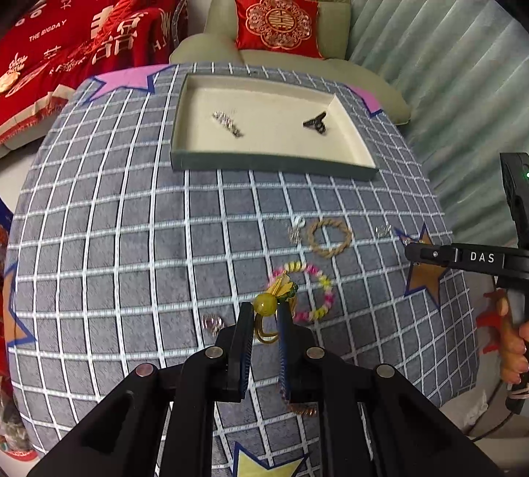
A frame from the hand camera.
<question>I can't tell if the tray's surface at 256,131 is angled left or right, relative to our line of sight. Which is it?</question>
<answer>Right</answer>
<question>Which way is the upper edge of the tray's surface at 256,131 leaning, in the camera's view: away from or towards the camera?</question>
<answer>Away</answer>
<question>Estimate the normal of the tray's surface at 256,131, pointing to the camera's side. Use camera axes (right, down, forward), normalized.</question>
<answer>x=0.25, y=-0.40, z=-0.88</answer>
